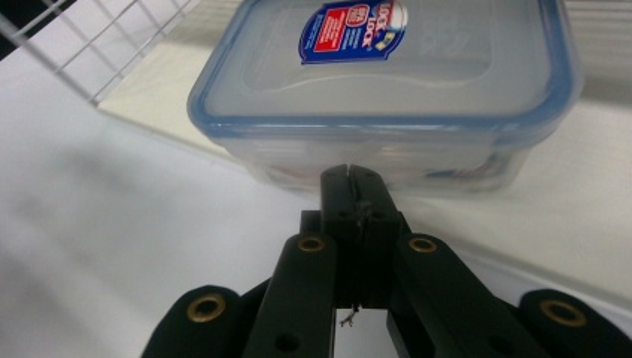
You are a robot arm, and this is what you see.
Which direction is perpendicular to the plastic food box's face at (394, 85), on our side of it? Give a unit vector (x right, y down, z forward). [-0.28, -0.53, -0.80]
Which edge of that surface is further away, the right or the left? the left edge
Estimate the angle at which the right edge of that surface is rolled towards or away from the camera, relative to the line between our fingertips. towards the camera by 17 degrees
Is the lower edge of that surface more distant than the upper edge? no
